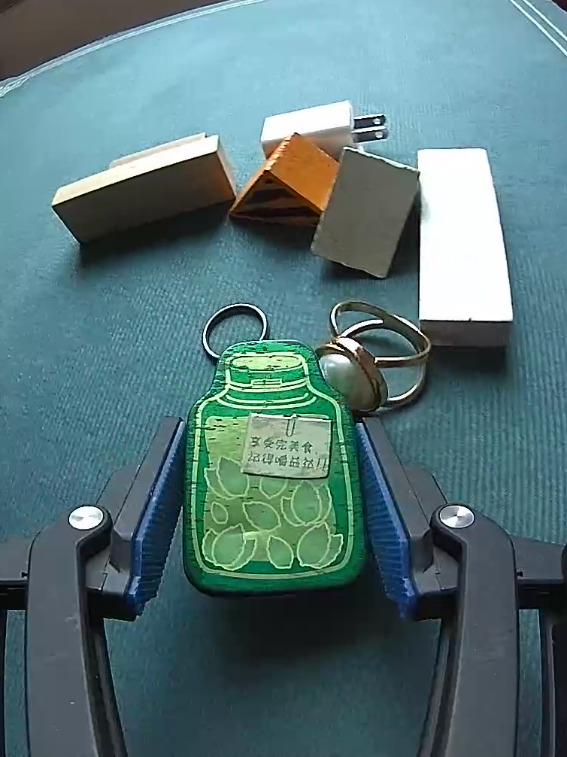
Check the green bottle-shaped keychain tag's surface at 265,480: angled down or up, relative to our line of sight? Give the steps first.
Normal (right, down, forward): (0.00, -0.45, -0.89)
Result: up

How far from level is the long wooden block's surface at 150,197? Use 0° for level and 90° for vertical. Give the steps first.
Normal (right, down, forward): (0.08, 0.88, -0.47)
Up: (-0.23, -0.47, -0.85)
Result: 88 deg

